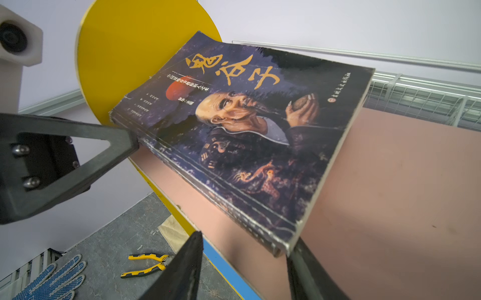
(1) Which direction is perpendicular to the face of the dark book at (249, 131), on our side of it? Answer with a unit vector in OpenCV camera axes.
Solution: x=-0.23, y=-0.59, z=-0.78
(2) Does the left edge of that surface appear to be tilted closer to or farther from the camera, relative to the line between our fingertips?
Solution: farther
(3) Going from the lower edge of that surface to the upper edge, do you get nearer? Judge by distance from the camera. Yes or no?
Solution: no
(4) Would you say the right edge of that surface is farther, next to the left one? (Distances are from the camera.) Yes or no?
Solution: no
